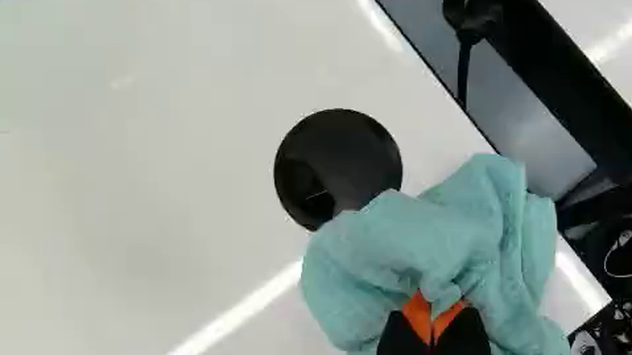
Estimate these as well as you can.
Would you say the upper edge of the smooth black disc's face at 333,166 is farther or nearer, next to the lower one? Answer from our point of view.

farther

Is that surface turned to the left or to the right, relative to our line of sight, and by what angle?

18 deg to the left

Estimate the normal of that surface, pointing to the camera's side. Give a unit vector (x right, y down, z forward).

[-0.34, -0.25, -0.91]

